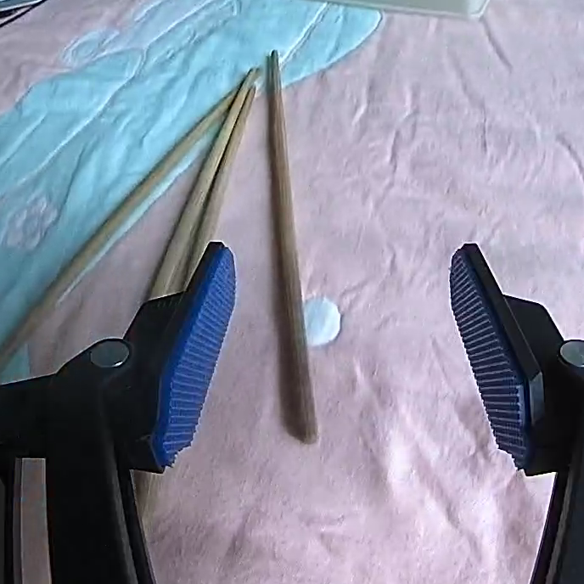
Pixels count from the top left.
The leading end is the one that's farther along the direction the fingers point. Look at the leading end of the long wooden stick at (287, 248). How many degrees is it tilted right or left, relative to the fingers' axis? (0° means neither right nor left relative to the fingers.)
9 degrees left
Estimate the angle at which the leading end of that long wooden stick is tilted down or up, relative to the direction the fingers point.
26 degrees up
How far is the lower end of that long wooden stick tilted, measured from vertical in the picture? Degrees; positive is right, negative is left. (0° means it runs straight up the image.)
5
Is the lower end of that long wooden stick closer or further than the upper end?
closer
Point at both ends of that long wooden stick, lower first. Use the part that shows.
(308, 443) and (272, 51)
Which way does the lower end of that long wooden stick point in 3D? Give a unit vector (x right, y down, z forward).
[0.08, 0.86, -0.51]
